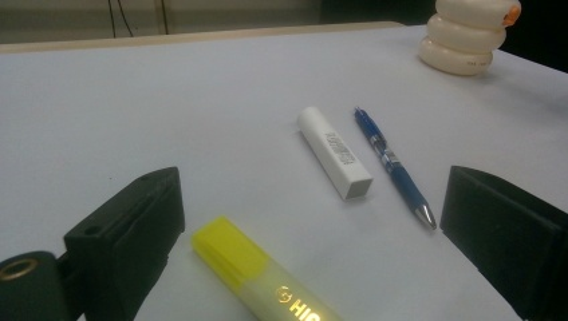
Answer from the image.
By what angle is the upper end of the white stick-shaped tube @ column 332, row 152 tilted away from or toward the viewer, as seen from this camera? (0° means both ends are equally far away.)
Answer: away from the viewer by 39°
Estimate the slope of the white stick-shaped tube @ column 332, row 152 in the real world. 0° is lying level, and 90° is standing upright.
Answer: 3°
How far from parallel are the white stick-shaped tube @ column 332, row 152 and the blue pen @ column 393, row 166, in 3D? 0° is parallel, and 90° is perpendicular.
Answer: 13°
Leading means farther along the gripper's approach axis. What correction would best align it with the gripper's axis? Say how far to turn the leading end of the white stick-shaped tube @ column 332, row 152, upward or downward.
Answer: turn it downward by 27°
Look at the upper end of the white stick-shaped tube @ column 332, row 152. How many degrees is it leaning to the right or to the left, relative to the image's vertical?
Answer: to the left by 35°
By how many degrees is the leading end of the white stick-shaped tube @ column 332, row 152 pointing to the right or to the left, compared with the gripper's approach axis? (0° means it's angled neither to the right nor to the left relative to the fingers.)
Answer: to the left by 22°
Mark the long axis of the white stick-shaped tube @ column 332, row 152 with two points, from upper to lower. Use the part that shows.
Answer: column 303, row 109 and column 363, row 196
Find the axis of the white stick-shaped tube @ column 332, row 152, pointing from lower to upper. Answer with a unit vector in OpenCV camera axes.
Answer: x=-0.34, y=-0.67, z=0.65
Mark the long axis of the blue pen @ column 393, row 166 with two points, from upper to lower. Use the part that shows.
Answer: column 356, row 108 and column 433, row 229
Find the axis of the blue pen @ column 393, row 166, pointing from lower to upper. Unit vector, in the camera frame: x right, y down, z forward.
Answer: x=-0.14, y=-0.64, z=0.75
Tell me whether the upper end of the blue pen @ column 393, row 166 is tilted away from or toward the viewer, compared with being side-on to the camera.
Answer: away from the viewer
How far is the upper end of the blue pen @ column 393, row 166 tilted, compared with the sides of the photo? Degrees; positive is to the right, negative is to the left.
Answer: -33
